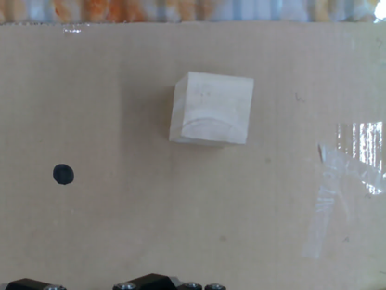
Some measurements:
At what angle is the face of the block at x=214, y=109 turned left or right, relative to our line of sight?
Right by 16°
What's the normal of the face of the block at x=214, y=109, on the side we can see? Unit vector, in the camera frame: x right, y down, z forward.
[0.23, -0.07, -0.97]
